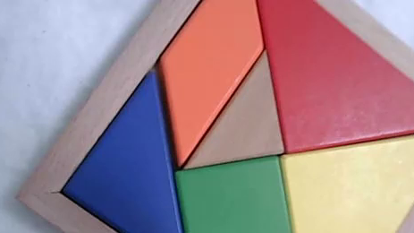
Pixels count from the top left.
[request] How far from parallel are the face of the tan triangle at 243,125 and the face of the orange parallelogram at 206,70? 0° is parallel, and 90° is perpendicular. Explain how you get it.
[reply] Normal (right, down, forward): (0.20, -0.27, -0.94)
Other normal: (0.18, -0.29, -0.94)
Result: 2 deg.
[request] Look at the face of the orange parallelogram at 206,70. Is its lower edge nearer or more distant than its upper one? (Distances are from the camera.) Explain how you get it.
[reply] Normal (right, down, forward): (0.18, -0.29, -0.94)
Result: Nearer.
